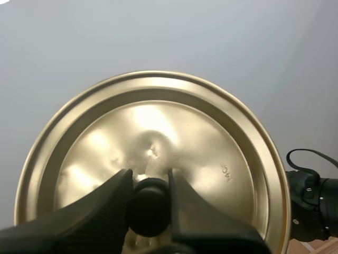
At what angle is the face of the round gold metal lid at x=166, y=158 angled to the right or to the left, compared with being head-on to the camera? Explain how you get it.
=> Normal (right, down, forward): x=-0.06, y=-0.15, z=-0.99
Result: To the left by 4 degrees.
